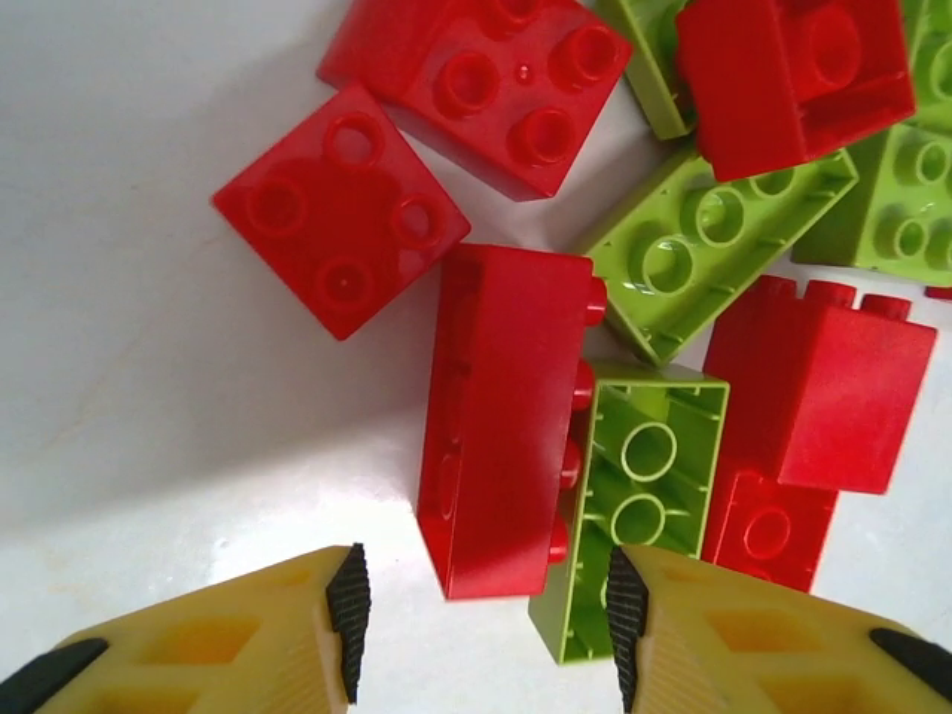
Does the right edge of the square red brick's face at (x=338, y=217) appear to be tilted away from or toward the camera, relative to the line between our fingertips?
Away
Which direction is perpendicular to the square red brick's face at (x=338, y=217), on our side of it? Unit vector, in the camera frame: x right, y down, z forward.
x=0.26, y=0.24, z=-0.94
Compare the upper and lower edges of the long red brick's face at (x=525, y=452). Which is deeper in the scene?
Lower
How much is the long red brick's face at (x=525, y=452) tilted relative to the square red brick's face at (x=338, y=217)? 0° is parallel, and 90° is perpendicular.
3 degrees
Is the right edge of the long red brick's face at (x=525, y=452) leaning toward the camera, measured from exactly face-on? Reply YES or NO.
NO
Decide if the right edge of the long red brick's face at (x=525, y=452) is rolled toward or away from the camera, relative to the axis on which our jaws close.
Away
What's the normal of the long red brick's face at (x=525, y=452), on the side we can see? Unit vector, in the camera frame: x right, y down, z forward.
x=0.23, y=0.19, z=-0.95
